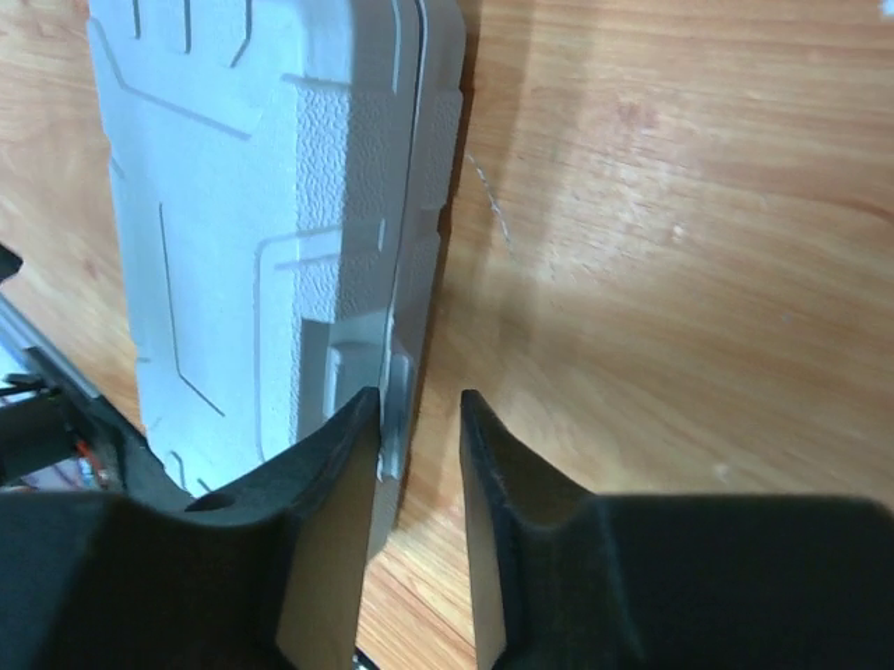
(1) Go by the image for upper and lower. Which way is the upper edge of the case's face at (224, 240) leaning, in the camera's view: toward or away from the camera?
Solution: Toward the camera.
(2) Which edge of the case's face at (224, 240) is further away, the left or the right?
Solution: The left edge.
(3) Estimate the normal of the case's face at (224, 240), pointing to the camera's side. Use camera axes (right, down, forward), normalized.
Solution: [-0.63, 0.29, -0.72]
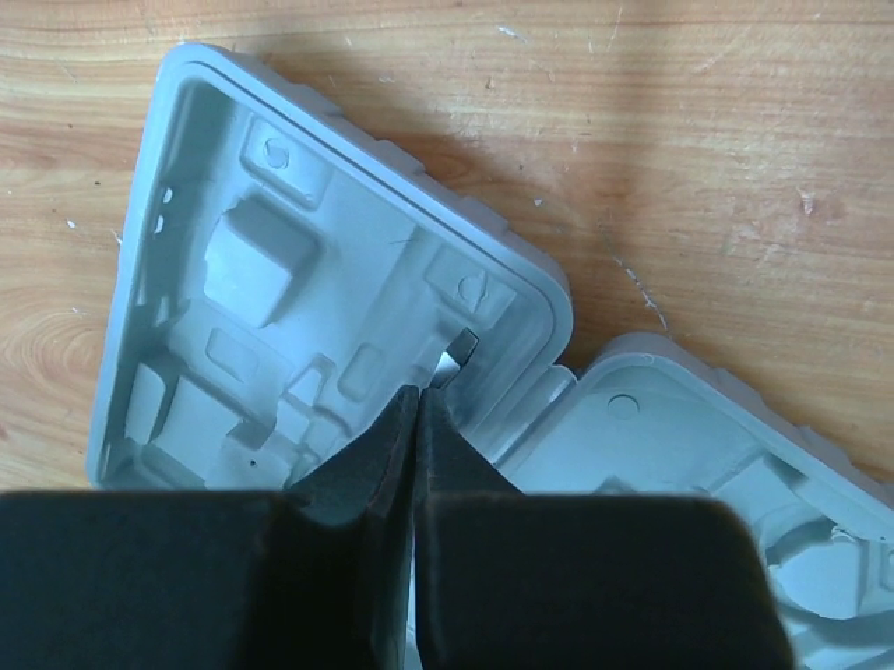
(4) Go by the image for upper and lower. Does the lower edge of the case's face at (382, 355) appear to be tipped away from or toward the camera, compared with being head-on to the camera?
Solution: Away from the camera.
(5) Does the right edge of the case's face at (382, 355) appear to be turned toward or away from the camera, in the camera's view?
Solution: Toward the camera.
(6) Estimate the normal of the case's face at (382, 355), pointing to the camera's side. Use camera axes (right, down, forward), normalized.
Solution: [-0.32, 0.41, -0.86]
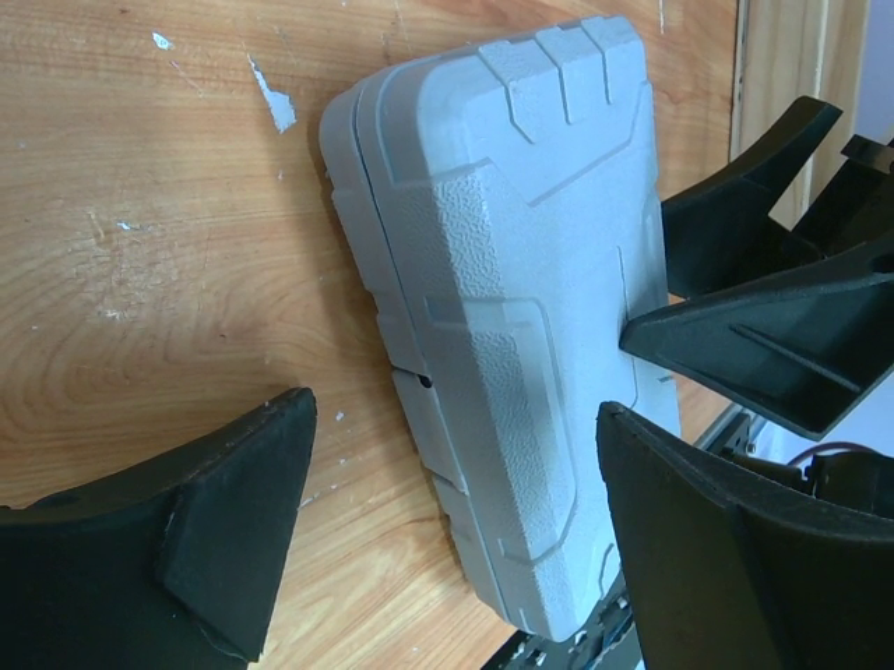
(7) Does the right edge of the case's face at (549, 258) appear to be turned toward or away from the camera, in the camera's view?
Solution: Away from the camera.
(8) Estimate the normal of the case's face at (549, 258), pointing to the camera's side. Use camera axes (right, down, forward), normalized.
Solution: [0.73, 0.11, -0.67]
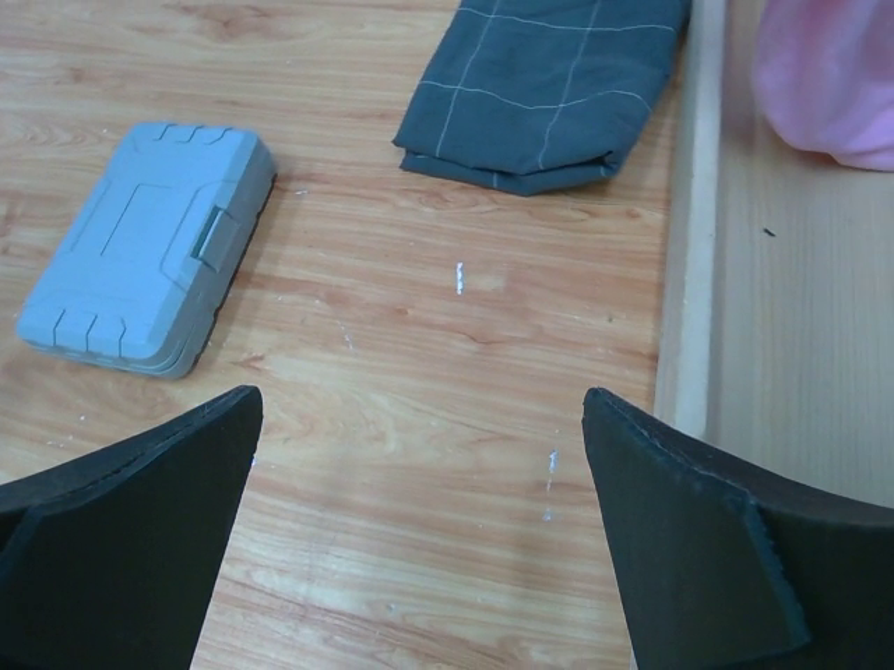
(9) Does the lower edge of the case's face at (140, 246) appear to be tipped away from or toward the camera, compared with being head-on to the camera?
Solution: Toward the camera.
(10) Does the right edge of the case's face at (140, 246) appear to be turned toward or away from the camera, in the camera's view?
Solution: Toward the camera.
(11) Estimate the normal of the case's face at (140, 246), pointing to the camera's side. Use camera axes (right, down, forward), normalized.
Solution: [-0.11, -0.41, -0.90]
